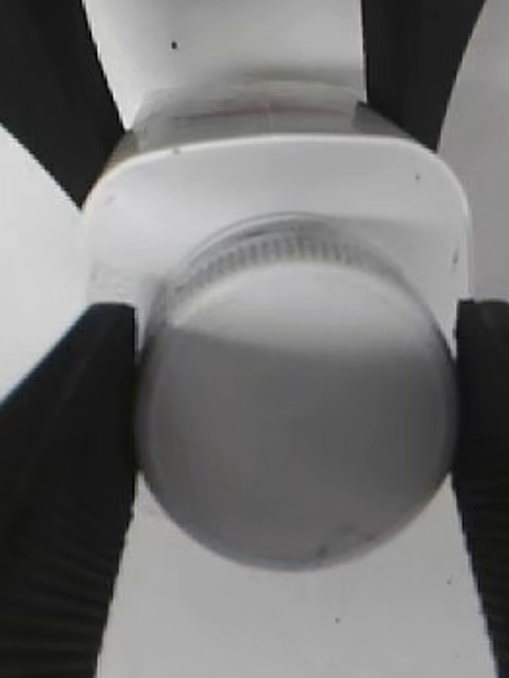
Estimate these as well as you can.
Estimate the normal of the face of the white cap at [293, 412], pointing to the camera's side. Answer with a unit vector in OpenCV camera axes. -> [-0.03, 0.31, -0.95]
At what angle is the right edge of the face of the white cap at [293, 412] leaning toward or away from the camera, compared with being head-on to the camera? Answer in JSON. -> {"direction": "none", "degrees": 0}
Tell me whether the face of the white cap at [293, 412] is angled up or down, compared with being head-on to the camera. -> down
